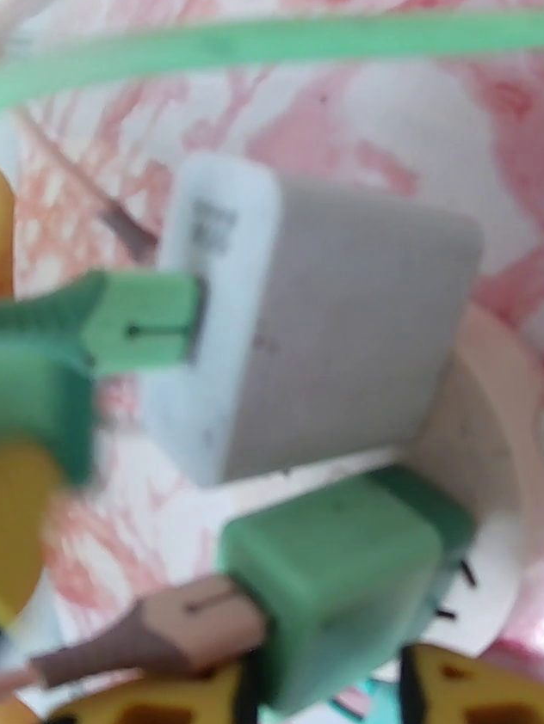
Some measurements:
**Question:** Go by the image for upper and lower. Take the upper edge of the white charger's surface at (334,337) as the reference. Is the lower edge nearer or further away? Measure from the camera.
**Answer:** further away

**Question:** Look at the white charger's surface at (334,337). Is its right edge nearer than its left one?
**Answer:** nope

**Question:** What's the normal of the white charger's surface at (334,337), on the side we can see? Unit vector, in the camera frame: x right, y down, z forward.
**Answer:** (0.55, 0.44, -0.71)

